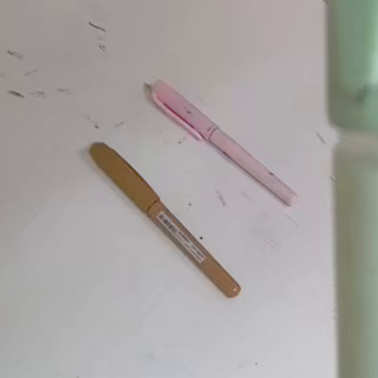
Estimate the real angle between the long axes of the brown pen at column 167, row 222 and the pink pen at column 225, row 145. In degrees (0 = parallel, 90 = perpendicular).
8°.

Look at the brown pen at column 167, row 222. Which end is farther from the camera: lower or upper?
Upper.

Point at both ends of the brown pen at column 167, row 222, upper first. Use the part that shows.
column 93, row 143 and column 236, row 294

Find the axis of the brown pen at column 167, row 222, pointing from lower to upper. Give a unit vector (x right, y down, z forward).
(-0.65, -0.65, 0.38)

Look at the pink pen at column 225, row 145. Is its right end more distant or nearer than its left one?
Nearer.

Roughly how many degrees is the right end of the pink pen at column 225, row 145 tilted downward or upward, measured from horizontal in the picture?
39° down.

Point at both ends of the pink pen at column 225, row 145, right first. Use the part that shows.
column 294, row 200 and column 150, row 85

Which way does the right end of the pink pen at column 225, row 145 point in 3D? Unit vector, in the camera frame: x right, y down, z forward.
(0.75, 0.58, -0.31)

